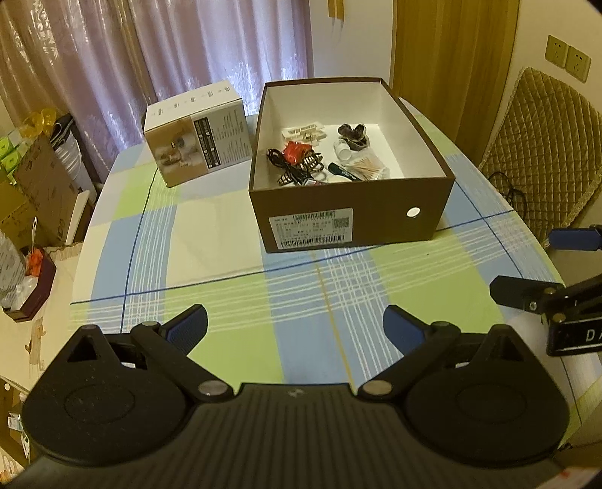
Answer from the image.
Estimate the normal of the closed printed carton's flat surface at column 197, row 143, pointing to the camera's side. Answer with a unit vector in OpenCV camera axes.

(0.40, 0.73, -0.56)

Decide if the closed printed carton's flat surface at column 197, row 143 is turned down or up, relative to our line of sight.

Down.

